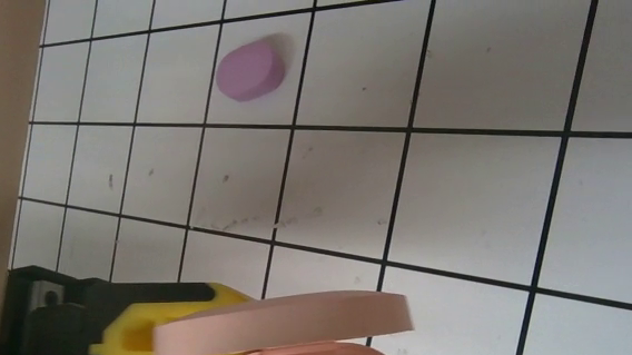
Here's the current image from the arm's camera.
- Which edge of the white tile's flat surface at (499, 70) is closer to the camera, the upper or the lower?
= lower
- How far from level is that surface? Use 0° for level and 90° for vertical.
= 0°
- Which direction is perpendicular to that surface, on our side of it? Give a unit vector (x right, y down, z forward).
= [-0.43, -0.22, -0.88]
